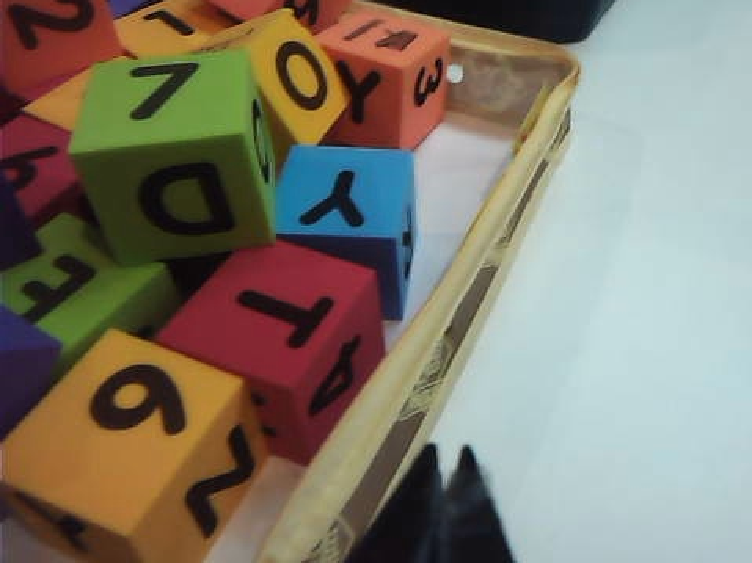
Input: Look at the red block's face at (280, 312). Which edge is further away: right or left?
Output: left
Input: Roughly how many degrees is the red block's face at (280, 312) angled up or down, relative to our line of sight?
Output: up by 37 degrees
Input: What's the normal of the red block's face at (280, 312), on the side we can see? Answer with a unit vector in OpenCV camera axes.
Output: (-0.07, -0.62, -0.78)
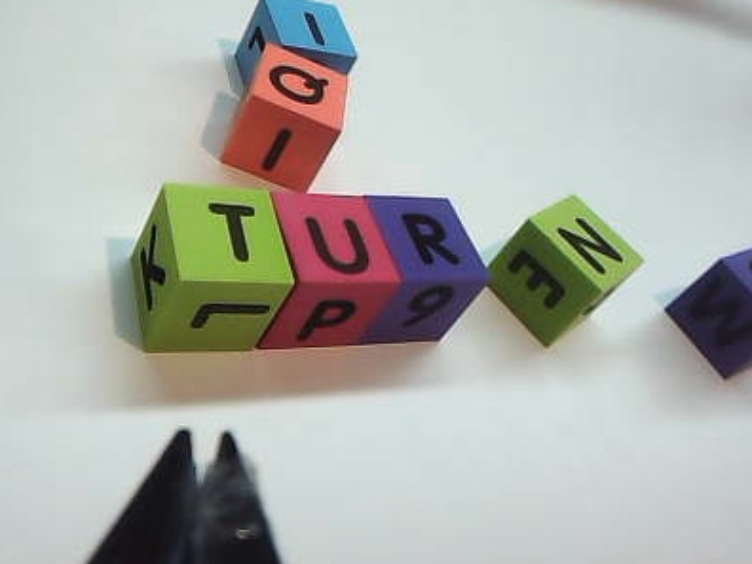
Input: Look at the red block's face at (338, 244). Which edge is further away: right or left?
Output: right
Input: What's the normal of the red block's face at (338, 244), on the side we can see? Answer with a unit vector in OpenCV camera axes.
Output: (0.44, -0.59, -0.68)
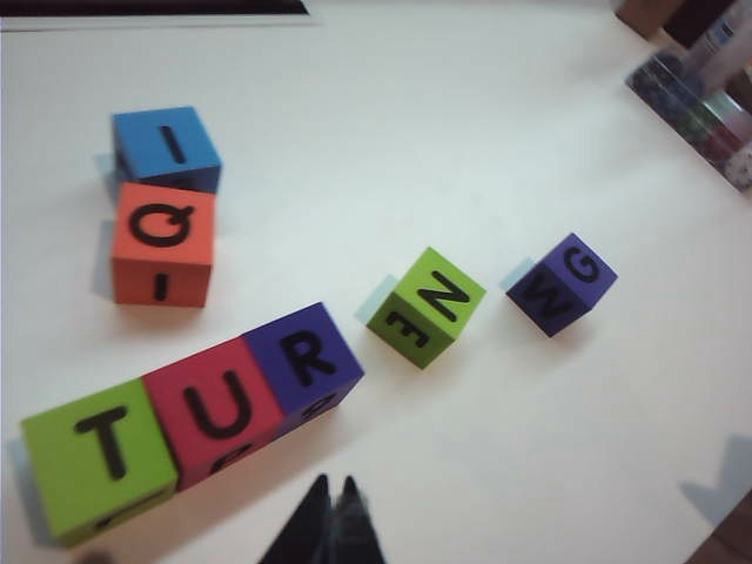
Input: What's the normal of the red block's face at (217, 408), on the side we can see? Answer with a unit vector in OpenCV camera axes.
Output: (0.34, -0.50, -0.80)
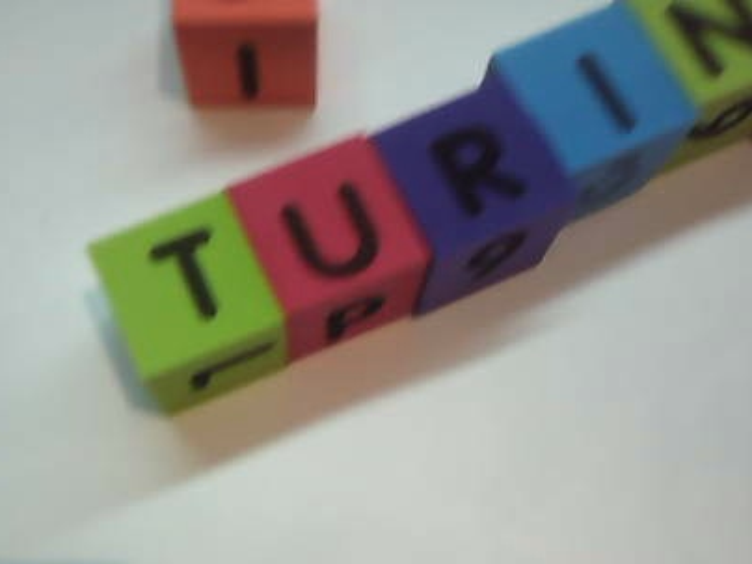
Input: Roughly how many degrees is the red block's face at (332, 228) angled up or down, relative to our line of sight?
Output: up by 27 degrees
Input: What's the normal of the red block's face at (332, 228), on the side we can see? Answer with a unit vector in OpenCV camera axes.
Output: (0.08, -0.41, -0.91)
